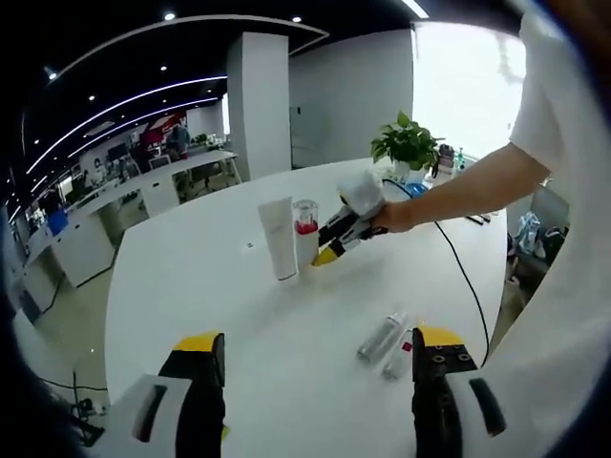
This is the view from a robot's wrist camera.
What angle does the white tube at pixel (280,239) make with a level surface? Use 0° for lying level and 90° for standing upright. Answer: 87 deg
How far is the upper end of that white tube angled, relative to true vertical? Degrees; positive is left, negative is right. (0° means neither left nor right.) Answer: 2
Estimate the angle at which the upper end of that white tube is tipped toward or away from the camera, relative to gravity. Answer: away by 3 deg
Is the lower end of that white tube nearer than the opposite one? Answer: nope
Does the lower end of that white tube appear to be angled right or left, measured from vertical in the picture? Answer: right
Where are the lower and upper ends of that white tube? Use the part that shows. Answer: (287,279) and (273,199)
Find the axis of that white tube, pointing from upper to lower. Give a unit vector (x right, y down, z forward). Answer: (0.09, 0.87, 0.48)
